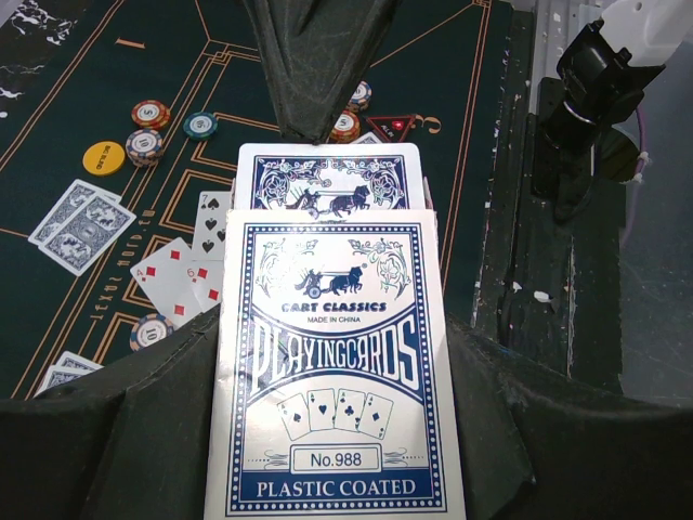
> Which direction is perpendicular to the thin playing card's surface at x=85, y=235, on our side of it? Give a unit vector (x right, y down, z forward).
x=0.07, y=-0.41, z=-0.91
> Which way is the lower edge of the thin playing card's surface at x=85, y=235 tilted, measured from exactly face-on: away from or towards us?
Towards
